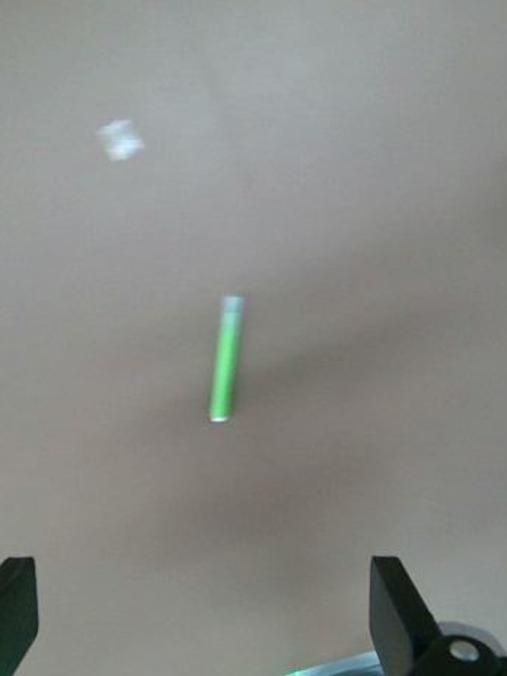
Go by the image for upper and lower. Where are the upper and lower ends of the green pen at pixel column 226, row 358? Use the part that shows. column 234, row 295 and column 218, row 422
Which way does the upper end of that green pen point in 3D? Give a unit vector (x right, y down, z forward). x=0.13, y=-0.96, z=-0.26
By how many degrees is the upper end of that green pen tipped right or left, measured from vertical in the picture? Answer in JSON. {"direction": "right", "degrees": 7}
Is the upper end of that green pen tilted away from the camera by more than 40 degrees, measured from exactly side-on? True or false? false
